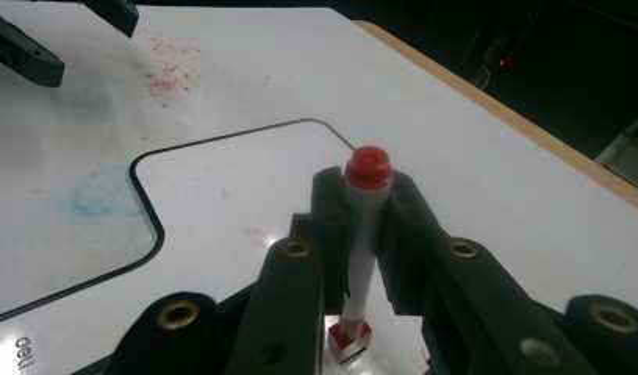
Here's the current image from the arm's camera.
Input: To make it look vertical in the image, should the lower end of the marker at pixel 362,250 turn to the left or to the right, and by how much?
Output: turn it right by 6 deg
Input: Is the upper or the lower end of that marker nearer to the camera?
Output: upper
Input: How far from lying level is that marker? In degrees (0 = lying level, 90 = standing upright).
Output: 74 deg
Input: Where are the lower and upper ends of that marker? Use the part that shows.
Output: 350,363 and 372,147
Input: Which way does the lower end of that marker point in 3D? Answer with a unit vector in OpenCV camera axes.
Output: x=-0.01, y=0.85, z=0.53
